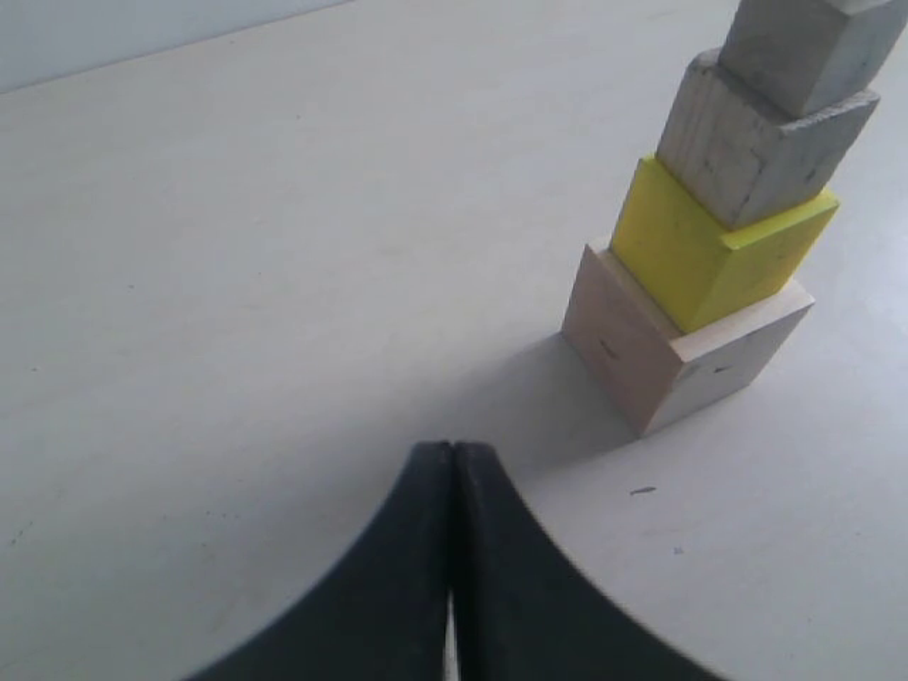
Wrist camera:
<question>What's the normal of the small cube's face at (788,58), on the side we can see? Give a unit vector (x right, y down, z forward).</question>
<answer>(-0.82, 0.49, -0.28)</answer>
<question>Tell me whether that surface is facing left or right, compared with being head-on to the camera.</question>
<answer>Left</answer>
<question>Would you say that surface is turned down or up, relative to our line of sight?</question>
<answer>Down</answer>
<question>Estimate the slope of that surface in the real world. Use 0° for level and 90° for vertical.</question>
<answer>86 deg</answer>
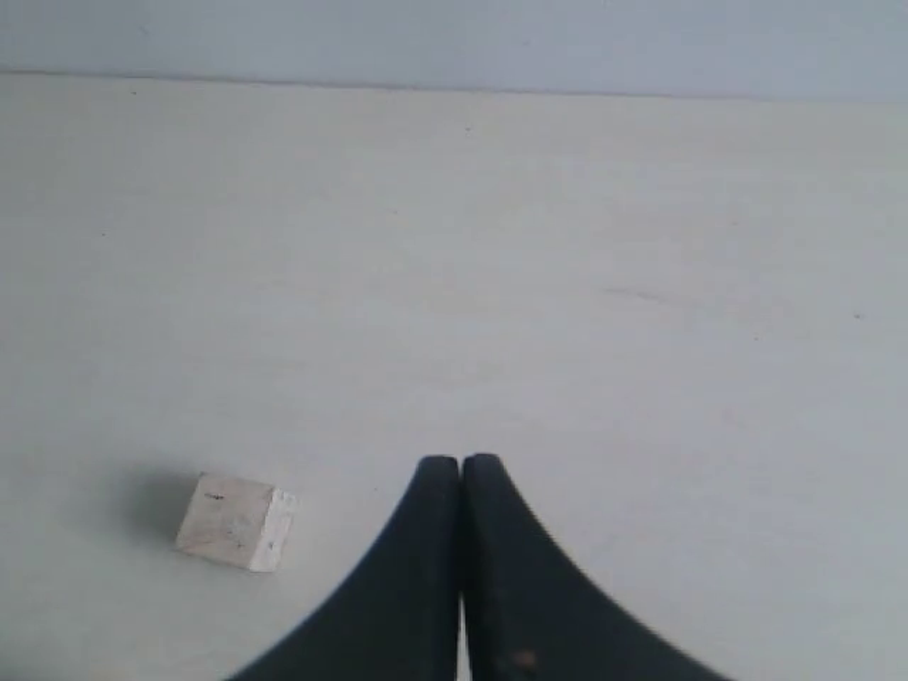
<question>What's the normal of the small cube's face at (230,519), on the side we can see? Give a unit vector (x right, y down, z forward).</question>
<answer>(-0.09, -0.35, -0.93)</answer>
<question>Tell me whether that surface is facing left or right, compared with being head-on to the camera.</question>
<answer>Left</answer>
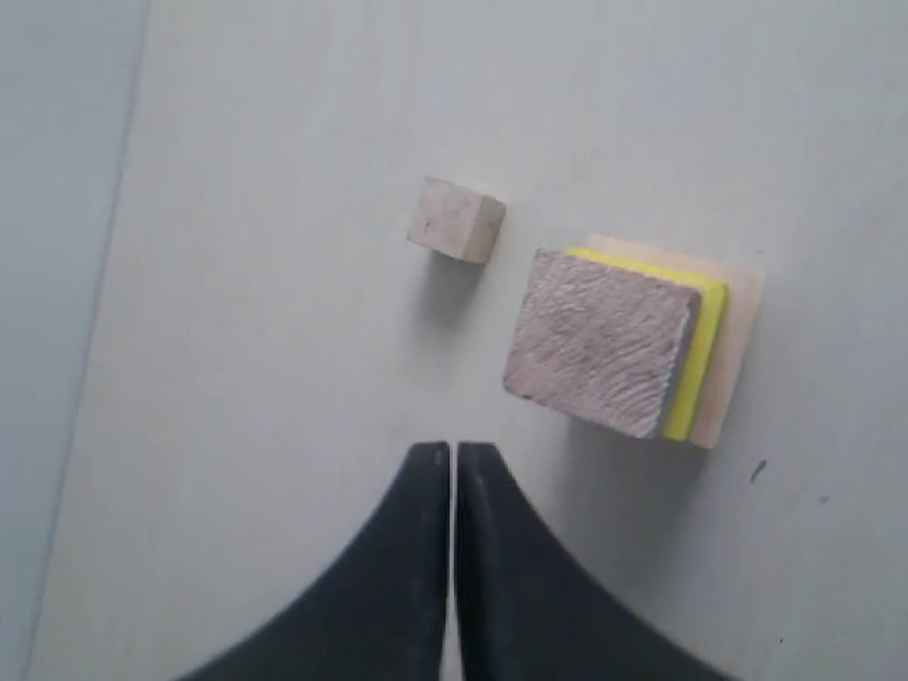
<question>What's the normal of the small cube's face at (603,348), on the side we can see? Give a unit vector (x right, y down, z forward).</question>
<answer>(-0.37, 0.04, -0.93)</answer>
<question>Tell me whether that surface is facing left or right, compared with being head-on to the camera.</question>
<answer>Left</answer>
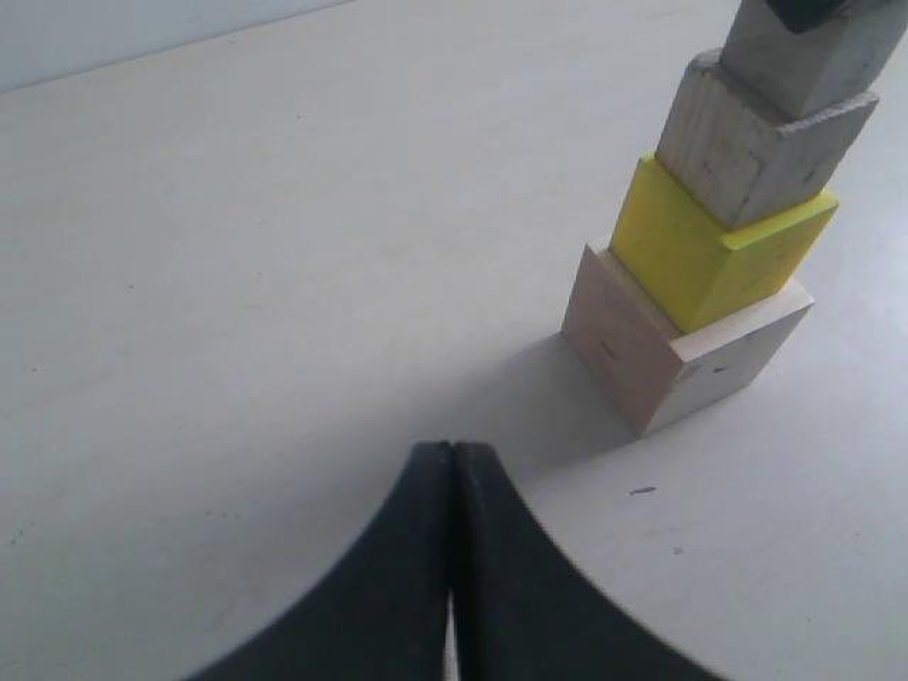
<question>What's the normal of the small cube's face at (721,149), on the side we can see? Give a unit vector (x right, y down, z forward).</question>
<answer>(-0.87, 0.37, -0.33)</answer>
